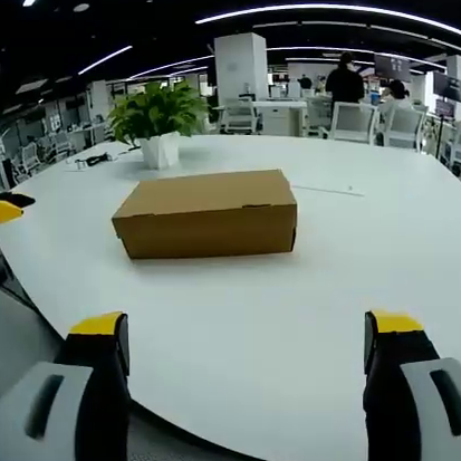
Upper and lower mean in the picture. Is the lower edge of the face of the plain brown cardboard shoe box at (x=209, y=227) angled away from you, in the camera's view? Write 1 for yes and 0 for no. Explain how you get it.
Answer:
Normal (right, down, forward): [-0.02, 0.60, -0.80]
Result: 1
